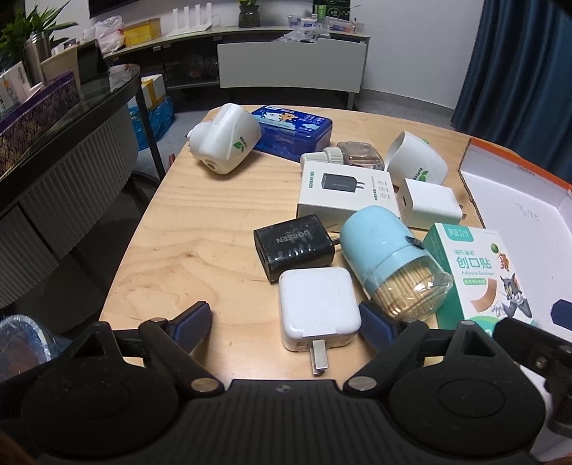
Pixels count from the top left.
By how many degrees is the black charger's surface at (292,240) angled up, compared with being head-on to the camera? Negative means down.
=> 39
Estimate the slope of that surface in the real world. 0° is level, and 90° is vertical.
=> 2 degrees
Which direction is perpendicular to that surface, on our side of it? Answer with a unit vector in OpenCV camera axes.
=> x=0.00, y=-0.65, z=-0.76
